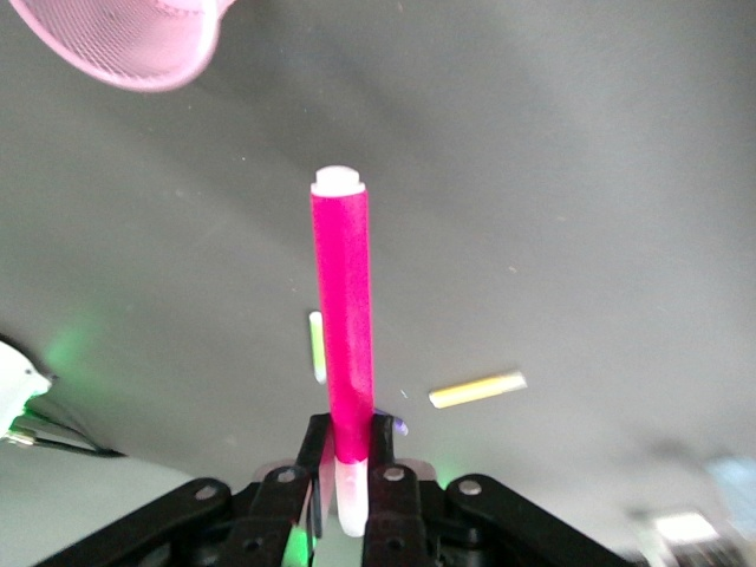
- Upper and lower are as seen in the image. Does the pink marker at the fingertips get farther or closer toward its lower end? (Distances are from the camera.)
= Farther
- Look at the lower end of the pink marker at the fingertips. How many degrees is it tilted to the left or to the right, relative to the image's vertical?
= To the right by 3°
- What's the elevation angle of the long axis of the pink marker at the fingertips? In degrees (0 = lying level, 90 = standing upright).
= 24°
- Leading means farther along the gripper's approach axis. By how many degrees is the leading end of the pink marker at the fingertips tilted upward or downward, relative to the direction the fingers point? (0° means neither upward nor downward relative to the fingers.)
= Downward by 71°
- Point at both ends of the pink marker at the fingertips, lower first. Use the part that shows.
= (355, 536) and (338, 166)
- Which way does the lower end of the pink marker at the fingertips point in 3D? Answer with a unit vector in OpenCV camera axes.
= x=0.01, y=0.92, z=0.39
